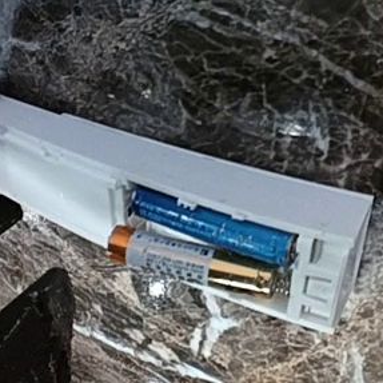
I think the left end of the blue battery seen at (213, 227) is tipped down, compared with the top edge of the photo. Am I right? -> No.
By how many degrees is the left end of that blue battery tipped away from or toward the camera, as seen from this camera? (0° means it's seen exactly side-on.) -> Away by 21 degrees.
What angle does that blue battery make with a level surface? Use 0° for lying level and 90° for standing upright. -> 2 degrees.
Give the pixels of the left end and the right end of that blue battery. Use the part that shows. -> (131, 199) and (295, 252)
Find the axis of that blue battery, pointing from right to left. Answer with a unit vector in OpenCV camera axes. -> [-0.87, -0.27, 0.41]
